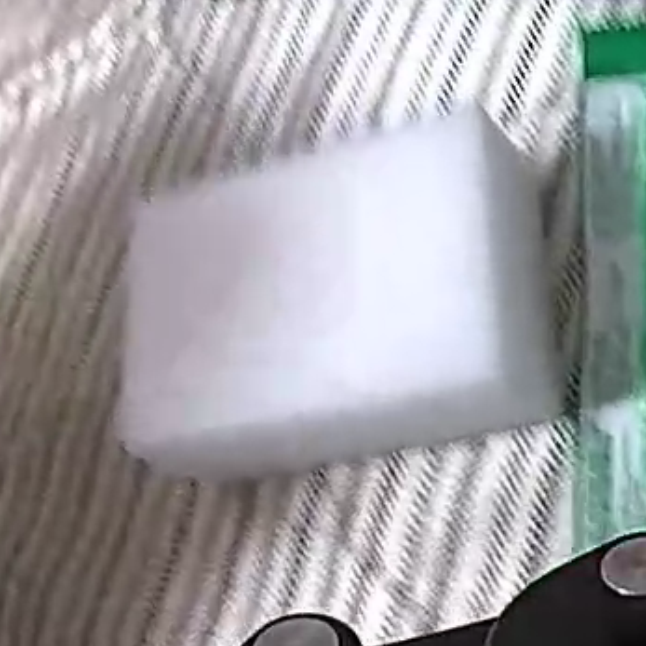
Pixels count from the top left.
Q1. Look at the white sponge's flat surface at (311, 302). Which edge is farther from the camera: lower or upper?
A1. The upper edge

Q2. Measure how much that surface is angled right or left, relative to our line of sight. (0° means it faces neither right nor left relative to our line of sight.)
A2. 35 degrees left

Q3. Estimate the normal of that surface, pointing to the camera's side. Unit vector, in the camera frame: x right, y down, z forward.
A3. x=-0.54, y=-0.30, z=-0.79

